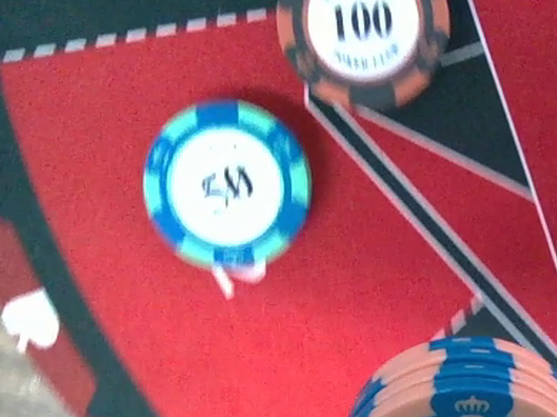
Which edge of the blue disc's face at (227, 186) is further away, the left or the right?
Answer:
the left edge
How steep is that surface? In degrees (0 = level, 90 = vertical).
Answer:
1°
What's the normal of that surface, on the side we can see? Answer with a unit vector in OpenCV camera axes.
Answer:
(-0.27, 0.02, -0.96)
